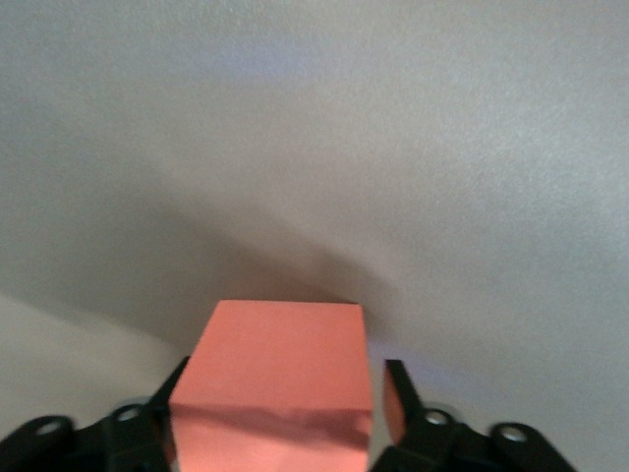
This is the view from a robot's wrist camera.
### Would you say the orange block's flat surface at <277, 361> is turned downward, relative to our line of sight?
no

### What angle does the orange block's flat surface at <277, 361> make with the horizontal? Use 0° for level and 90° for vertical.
89 degrees

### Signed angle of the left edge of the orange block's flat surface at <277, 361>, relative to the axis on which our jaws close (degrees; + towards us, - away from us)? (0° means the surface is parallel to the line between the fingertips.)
2

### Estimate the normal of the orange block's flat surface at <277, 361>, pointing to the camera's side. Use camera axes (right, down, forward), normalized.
[0.02, -0.93, -0.36]

